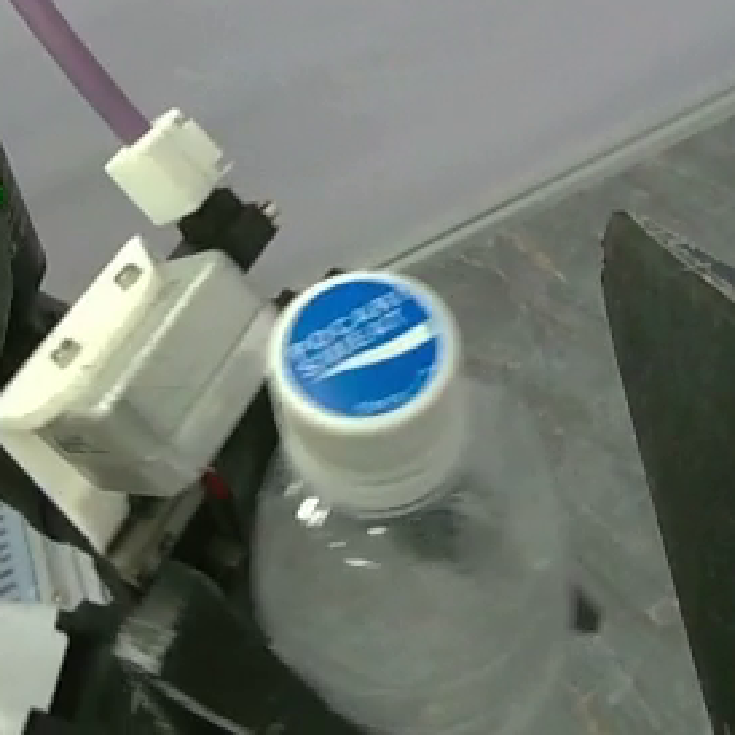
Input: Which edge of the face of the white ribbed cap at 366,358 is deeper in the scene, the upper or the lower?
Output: upper
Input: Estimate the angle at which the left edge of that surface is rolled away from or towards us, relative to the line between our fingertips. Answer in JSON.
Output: {"direction": "away", "degrees": 3}
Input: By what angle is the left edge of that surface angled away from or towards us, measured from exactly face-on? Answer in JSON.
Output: {"direction": "away", "degrees": 1}
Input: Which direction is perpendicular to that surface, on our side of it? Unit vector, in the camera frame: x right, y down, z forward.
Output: [-0.02, -0.38, -0.92]
